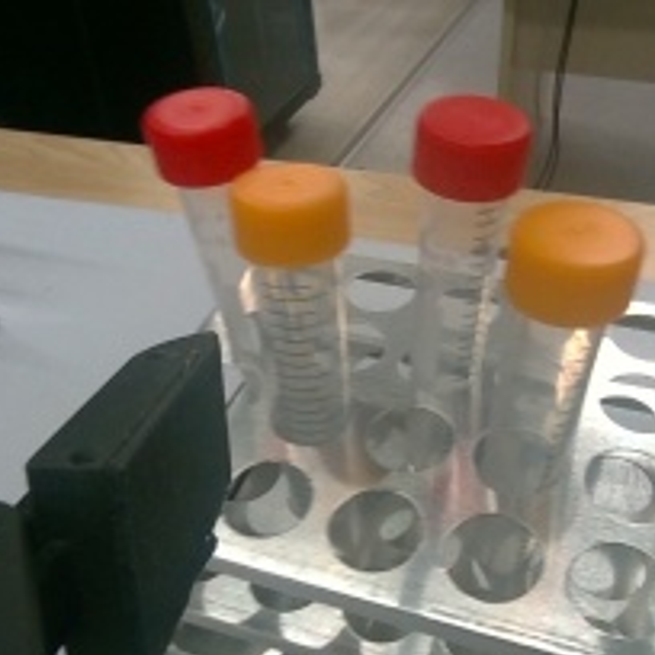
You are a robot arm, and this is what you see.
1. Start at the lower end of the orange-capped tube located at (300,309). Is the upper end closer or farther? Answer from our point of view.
Closer.
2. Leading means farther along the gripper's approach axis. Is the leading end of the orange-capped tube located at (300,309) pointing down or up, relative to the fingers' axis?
Down.
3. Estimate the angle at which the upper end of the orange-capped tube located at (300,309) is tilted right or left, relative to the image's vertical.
Left by 6 degrees.
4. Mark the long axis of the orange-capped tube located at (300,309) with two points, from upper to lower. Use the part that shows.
(285,166) and (314,445)
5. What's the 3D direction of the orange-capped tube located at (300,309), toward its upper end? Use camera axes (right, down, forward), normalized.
[-0.05, -0.76, -0.64]
